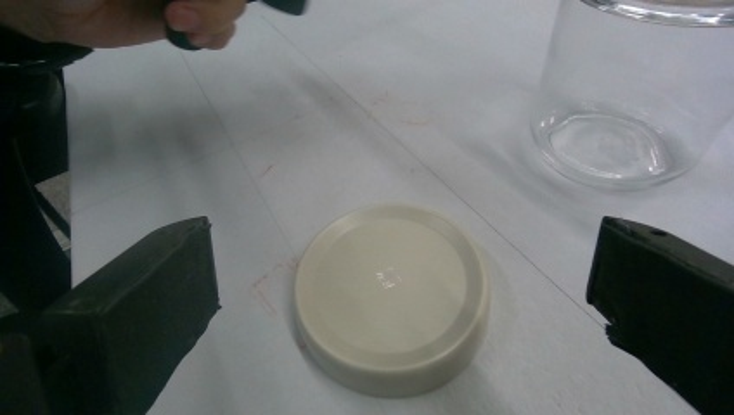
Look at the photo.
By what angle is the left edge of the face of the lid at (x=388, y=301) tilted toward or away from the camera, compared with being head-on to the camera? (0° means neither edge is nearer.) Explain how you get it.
Normal (right, down, forward): [-0.10, -0.64, -0.76]
Result: 4° away.
